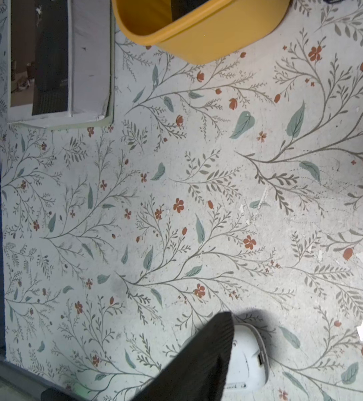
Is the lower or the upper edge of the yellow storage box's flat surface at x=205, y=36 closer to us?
upper
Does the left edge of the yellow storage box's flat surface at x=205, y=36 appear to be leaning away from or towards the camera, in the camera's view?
towards
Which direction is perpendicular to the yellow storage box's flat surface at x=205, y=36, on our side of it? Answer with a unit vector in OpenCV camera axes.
x=0.28, y=0.96, z=0.03
